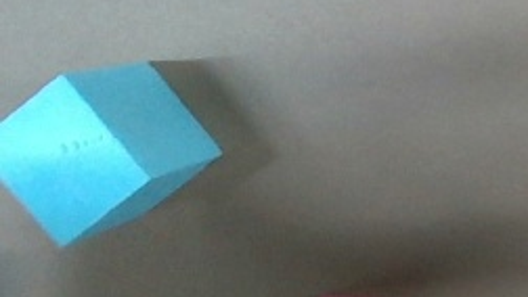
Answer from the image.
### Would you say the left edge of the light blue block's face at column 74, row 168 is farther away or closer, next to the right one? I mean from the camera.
Farther away.

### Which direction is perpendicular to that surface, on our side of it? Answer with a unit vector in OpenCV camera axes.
(-0.47, 0.21, -0.86)

